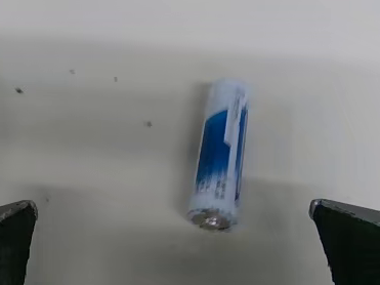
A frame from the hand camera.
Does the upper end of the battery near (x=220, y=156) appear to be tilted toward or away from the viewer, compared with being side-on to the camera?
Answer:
Away.
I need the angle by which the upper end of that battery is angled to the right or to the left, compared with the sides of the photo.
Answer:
7 deg right.
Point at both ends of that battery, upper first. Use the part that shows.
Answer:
(x=230, y=80) and (x=211, y=229)
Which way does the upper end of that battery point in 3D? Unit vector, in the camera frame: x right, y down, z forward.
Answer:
x=0.13, y=-0.83, z=0.55
